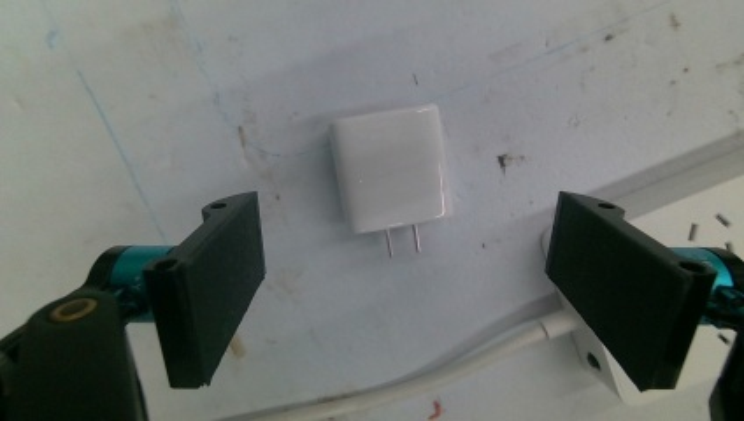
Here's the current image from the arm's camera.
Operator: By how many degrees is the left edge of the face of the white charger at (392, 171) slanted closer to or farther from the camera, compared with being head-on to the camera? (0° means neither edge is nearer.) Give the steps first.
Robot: Normal (right, down, forward): (0.03, 0.15, -0.99)
Result: 4 degrees closer
